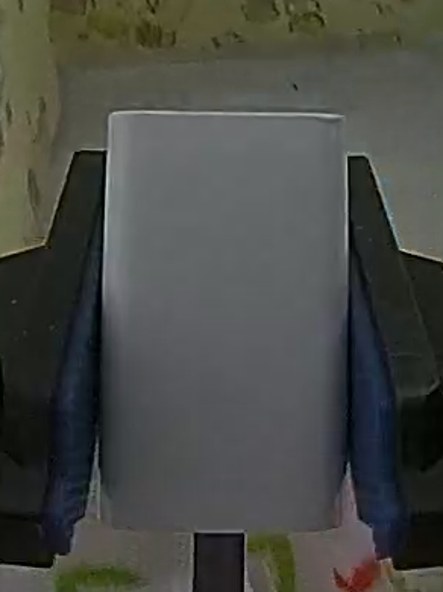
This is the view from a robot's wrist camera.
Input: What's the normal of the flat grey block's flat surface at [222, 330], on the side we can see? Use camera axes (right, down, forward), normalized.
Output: (0.01, 0.01, -1.00)
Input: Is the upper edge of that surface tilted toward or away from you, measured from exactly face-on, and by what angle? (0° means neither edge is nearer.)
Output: 3° toward
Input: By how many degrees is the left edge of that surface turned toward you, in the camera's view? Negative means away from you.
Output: 1
